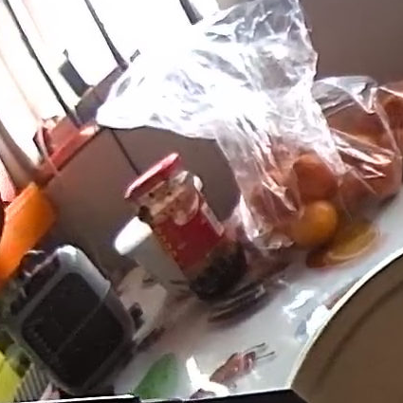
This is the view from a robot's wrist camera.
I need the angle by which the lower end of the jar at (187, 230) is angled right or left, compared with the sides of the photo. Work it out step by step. Ends: lower (229, 291); upper (148, 168)
Result: 34° right
